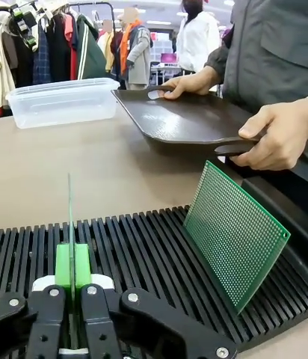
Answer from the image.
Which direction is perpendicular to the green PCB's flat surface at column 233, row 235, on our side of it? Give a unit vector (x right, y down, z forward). x=-0.90, y=-0.10, z=-0.41
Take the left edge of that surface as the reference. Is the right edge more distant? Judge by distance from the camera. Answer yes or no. No
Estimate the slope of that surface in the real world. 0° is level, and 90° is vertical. 77 degrees
